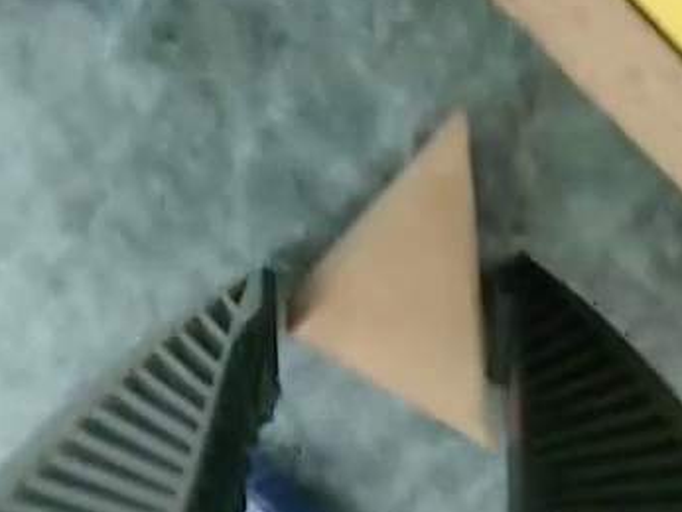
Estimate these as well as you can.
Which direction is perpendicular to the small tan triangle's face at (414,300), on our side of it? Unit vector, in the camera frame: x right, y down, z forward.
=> x=0.01, y=0.47, z=-0.88
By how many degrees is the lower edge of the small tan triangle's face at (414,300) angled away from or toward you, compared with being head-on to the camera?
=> 31° away from me.
